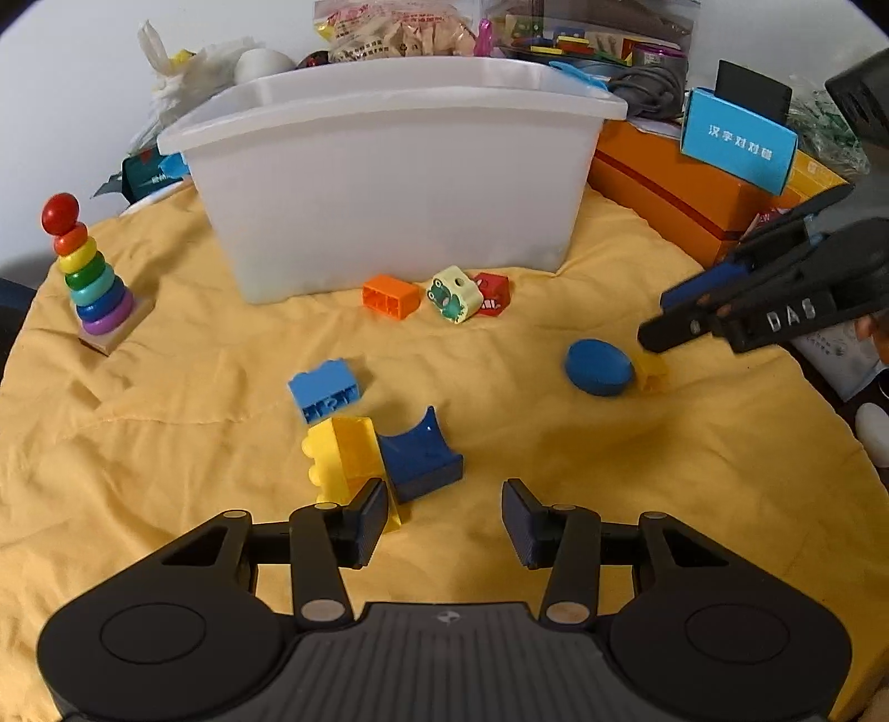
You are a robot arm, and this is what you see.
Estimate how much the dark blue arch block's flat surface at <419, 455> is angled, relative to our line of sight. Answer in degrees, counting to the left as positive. -5
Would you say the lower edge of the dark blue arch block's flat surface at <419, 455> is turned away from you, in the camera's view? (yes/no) no
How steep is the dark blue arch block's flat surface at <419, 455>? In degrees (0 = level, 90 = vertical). 9°
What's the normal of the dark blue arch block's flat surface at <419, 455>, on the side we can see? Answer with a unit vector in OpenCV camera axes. [0.12, -0.75, -0.65]
